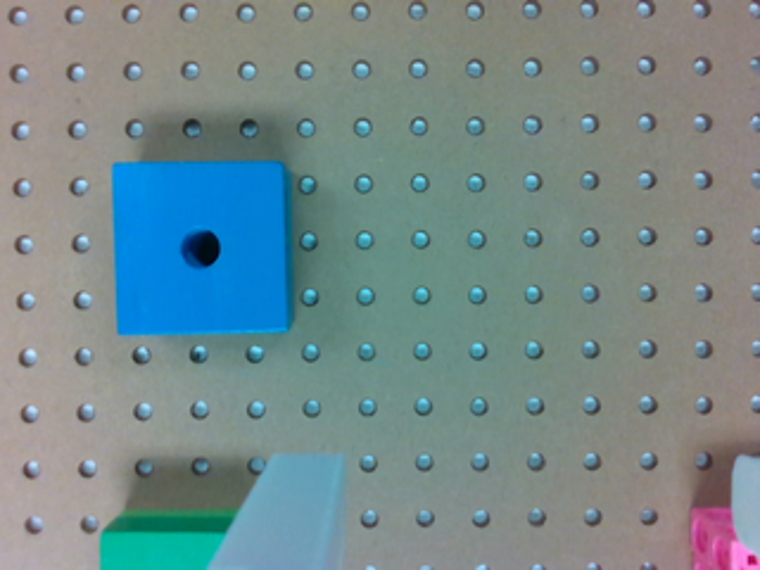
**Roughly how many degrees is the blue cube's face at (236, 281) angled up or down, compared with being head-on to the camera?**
Down by 1 deg

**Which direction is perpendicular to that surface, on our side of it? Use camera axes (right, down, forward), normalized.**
[-0.01, 0.02, -1.00]

